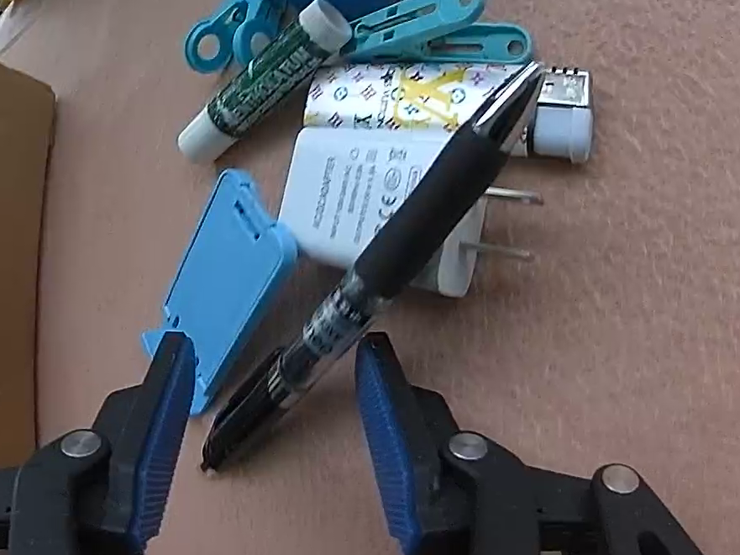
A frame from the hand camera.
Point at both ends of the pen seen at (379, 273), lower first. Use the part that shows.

(198, 466) and (543, 67)

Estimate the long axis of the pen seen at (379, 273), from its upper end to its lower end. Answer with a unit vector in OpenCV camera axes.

(-0.58, 0.67, 0.46)

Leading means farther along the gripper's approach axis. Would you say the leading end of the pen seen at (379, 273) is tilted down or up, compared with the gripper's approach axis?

down

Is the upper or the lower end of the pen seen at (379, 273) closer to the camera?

the upper end

